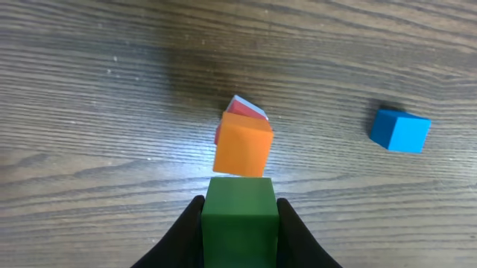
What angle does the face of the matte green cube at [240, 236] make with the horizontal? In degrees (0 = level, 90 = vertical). 6 degrees.
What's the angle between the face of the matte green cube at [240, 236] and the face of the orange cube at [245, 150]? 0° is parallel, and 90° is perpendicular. 3 degrees.
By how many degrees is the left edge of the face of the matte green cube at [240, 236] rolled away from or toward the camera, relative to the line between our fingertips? 4 degrees toward the camera.
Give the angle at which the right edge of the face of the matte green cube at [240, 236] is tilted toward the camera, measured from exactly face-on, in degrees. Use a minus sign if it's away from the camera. 0
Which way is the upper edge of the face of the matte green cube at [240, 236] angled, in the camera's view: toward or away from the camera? Toward the camera.
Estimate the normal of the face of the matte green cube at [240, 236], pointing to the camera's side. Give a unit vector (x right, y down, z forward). [0.00, 0.21, -0.98]
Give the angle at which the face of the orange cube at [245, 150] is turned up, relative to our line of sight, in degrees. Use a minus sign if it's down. -19
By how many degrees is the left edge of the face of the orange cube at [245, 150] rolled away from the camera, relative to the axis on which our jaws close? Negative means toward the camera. -5
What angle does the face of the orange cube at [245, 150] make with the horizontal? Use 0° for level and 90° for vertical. 3 degrees.
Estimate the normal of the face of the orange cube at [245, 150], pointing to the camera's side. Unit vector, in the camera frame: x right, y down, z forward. [0.02, 0.26, -0.97]
